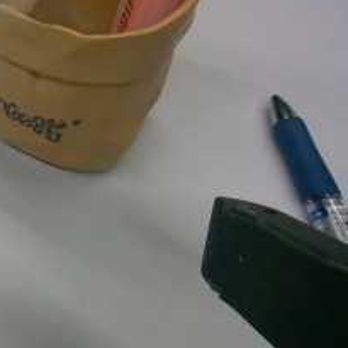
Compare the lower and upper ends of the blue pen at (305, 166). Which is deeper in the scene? upper
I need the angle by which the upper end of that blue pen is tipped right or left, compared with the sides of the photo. 24° left
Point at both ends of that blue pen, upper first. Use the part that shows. (274, 95) and (340, 242)
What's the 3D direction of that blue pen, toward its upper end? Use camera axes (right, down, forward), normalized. (-0.18, -0.86, 0.49)
